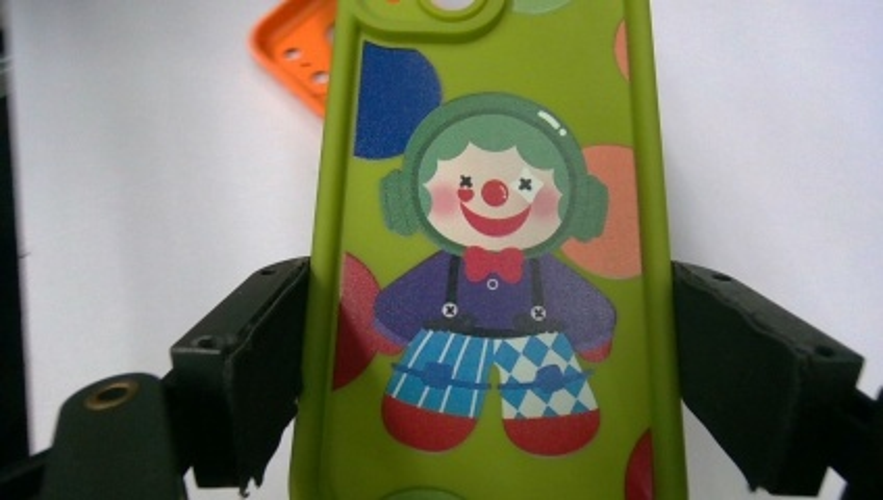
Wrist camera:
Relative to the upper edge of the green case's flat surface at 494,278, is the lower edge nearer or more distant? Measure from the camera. Nearer.
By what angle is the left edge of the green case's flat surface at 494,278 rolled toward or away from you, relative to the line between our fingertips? 0 degrees.
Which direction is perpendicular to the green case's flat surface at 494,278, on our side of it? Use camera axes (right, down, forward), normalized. x=0.00, y=-0.24, z=-0.97
